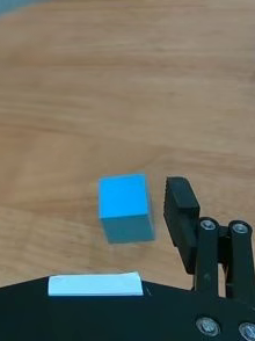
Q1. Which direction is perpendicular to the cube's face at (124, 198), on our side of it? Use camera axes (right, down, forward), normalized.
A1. x=-0.17, y=-0.60, z=-0.78

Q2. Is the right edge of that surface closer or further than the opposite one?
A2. closer

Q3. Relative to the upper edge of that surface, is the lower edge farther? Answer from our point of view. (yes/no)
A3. no

